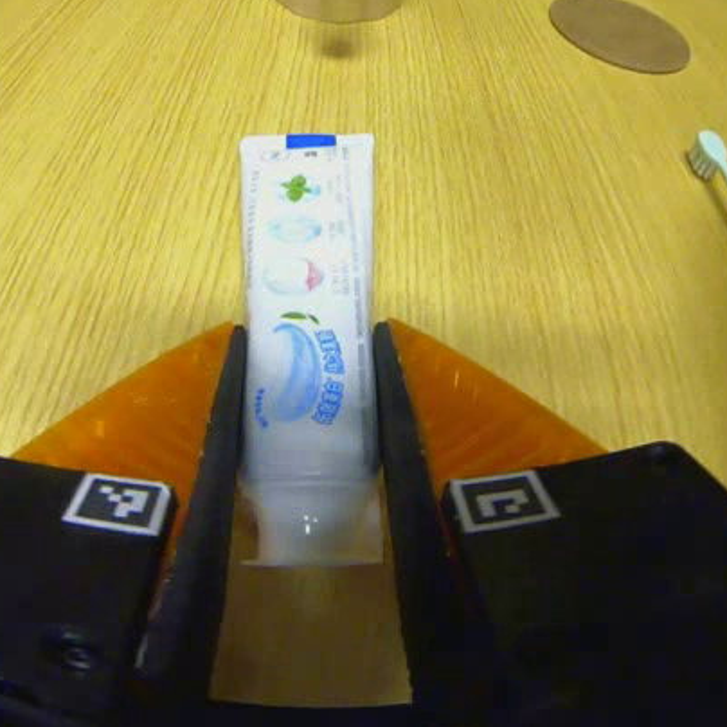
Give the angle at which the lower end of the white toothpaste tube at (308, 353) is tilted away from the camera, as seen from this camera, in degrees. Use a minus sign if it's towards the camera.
-11

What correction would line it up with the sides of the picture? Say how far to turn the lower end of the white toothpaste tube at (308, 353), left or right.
Turn it left by 2°.

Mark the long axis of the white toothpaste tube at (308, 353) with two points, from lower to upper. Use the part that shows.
(317, 565) and (301, 135)

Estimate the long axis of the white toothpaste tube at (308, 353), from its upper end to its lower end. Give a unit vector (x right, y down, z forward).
(0.07, 0.99, -0.14)

